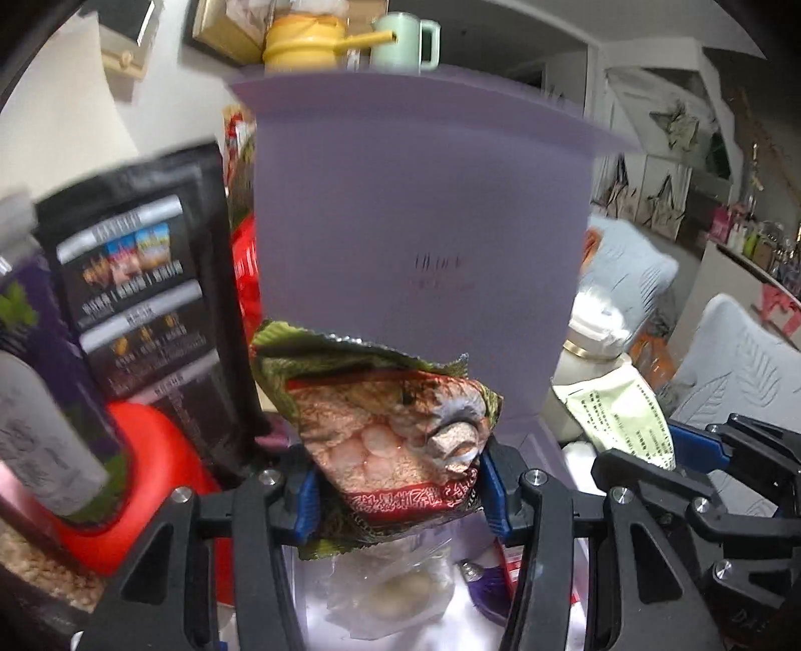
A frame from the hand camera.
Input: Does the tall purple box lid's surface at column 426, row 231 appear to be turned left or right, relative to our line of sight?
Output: right
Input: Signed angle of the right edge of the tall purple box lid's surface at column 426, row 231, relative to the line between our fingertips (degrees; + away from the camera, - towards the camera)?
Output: 8
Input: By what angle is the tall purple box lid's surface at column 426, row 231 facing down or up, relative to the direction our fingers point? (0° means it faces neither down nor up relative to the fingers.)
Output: 12 degrees down
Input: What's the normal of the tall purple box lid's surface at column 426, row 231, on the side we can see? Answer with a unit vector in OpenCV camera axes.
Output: (0.15, 0.42, -0.89)
